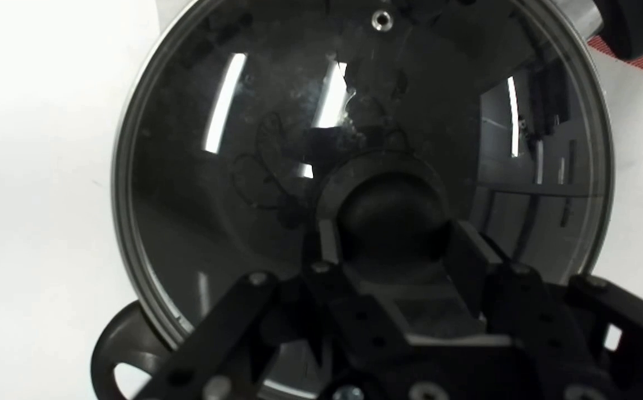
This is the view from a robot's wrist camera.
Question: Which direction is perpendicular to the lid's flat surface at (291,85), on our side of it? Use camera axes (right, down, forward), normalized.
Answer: x=0.06, y=0.21, z=-0.98

